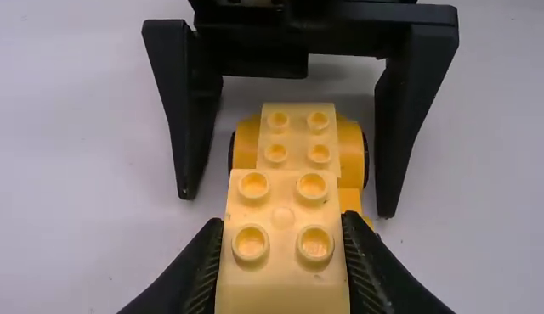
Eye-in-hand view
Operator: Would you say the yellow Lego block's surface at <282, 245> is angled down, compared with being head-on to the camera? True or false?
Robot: False.
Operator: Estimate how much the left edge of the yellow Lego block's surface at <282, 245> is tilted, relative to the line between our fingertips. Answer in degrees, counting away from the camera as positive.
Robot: 0
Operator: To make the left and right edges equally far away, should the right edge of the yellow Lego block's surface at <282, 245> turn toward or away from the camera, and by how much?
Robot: 0 degrees.
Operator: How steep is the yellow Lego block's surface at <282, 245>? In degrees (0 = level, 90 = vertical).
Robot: 5 degrees.
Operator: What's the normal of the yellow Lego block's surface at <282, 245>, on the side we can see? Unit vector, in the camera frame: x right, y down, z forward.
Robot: (-0.03, -0.62, -0.78)
